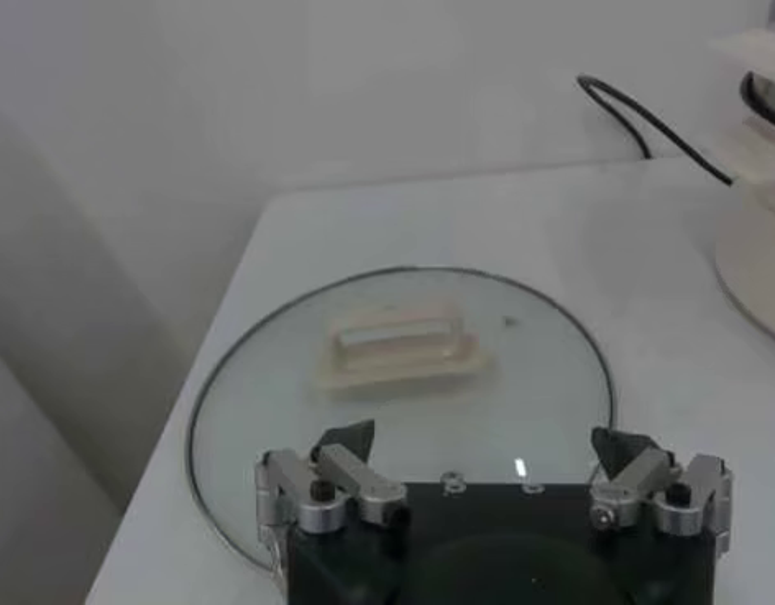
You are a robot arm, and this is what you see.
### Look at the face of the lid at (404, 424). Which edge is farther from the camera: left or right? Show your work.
Normal (right, down, forward): (-0.12, -0.78, -0.61)
Result: left

